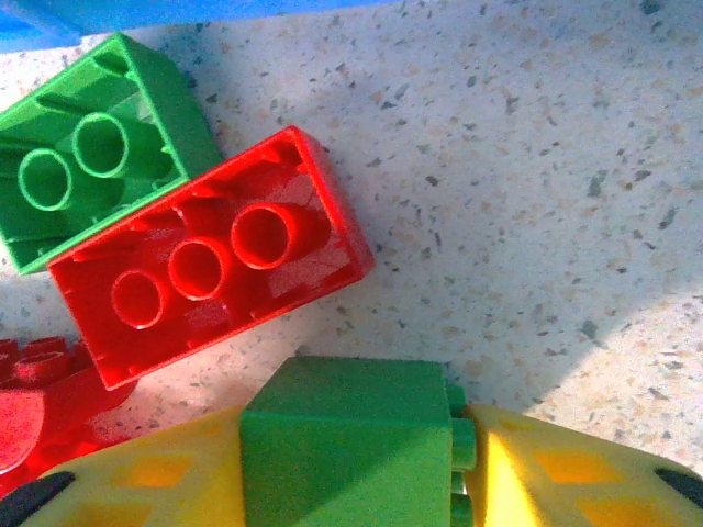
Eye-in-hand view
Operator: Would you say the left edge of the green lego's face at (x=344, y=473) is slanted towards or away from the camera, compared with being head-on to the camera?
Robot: Away
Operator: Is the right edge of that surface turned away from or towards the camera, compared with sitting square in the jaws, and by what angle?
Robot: 7° towards
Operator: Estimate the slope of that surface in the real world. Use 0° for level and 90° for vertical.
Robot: 4°
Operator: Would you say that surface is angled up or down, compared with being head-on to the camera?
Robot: Down
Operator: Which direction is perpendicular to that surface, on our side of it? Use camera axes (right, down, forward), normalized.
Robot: (-0.13, 0.09, -0.99)
